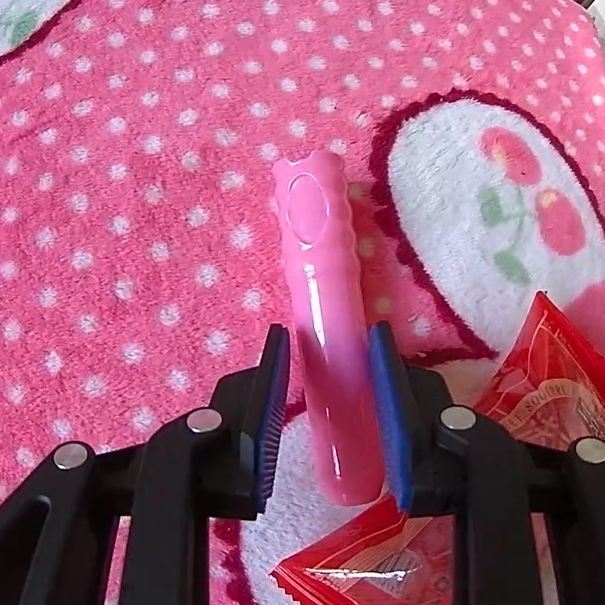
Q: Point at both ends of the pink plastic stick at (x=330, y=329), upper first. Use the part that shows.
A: (x=307, y=152) and (x=353, y=504)
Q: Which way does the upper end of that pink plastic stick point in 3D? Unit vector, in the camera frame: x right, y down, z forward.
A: (-0.11, -0.99, 0.12)
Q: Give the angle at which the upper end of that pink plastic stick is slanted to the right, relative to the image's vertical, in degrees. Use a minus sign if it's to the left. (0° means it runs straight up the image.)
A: -7
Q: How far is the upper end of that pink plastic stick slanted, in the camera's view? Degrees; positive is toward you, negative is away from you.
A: -4
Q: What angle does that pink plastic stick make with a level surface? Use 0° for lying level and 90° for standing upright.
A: 3 degrees
